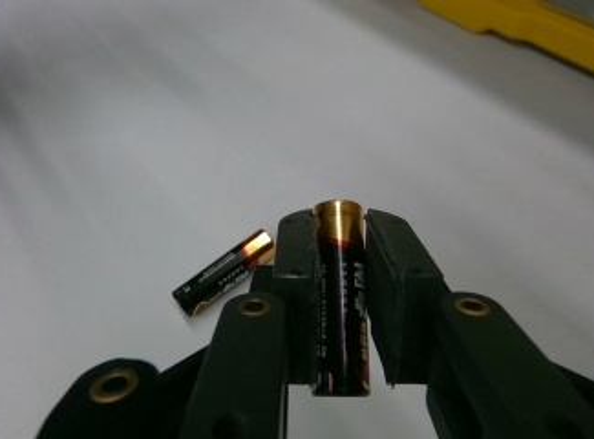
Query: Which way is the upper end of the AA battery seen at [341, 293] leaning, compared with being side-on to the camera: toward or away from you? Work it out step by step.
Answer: Ends: upper [341, 200]; lower [342, 394]
Axis, lower to upper (right, down, forward): x=0.05, y=-0.85, z=0.52
Result: Away
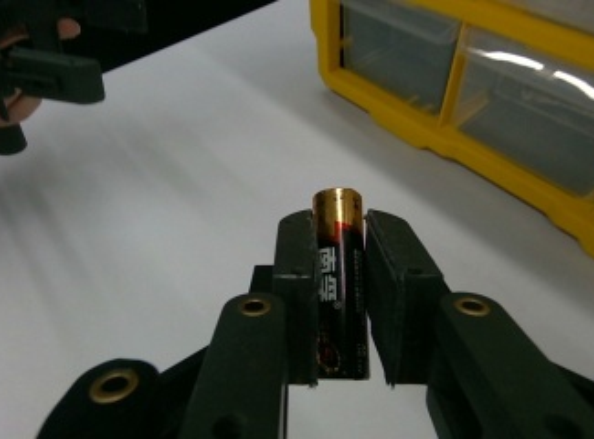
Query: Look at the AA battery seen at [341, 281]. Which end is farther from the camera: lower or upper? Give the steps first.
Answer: Ends: lower [347, 379]; upper [336, 188]
Axis, upper to lower (right, down, forward): x=0.02, y=0.92, z=-0.40
Result: Upper
